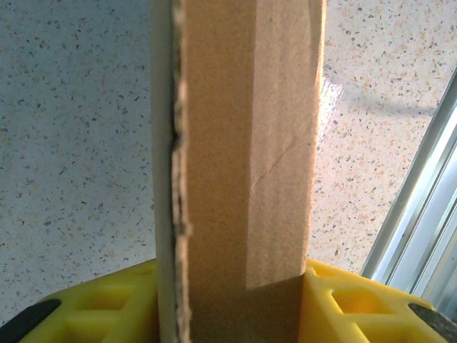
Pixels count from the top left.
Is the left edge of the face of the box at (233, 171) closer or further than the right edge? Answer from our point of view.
closer
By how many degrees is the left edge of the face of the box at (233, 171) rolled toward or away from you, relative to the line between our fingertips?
16 degrees toward
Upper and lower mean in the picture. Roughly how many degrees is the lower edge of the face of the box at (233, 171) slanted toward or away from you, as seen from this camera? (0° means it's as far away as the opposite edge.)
10 degrees away
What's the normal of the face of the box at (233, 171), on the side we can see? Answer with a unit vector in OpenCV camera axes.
x=0.26, y=0.16, z=-0.95
